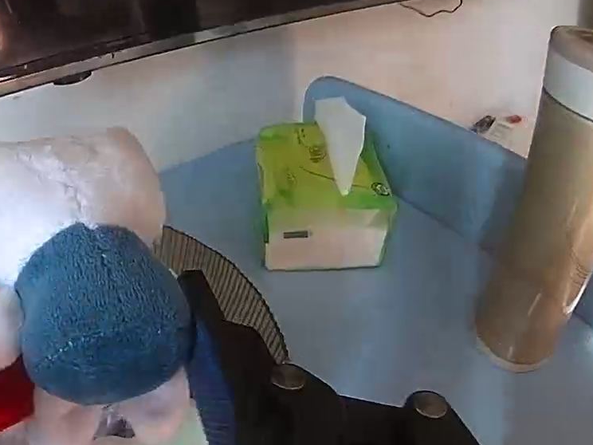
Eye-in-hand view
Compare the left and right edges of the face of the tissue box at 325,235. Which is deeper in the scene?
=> right
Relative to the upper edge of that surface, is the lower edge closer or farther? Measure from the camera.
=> farther
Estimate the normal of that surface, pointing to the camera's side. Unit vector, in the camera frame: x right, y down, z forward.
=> (0.11, 0.57, -0.81)
